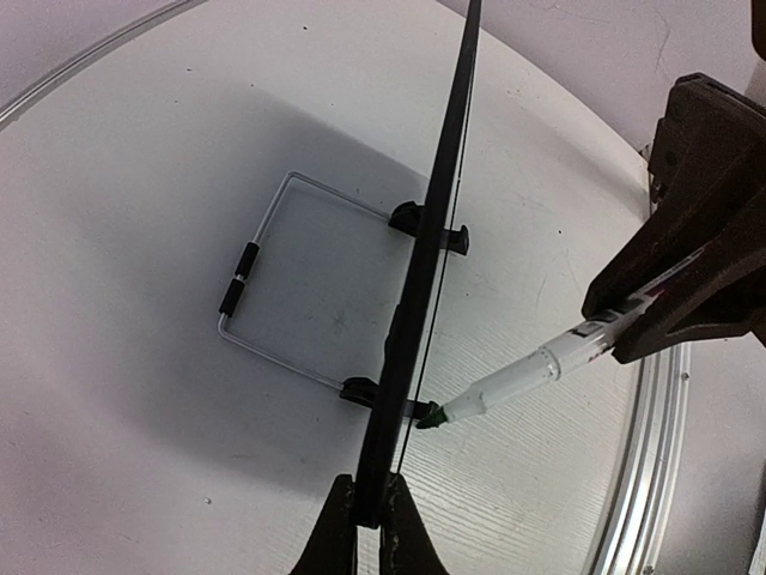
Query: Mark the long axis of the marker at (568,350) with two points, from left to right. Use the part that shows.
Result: (420,432) and (706,251)
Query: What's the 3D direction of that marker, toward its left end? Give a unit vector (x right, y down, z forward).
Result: x=-0.90, y=0.43, z=-0.09
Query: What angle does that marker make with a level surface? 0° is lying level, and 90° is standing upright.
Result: 23°.
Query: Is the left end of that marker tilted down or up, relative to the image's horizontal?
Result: Down.
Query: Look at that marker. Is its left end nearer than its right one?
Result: Yes.
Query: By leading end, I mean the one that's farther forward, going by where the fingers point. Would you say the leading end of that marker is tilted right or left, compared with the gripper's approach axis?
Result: Right.
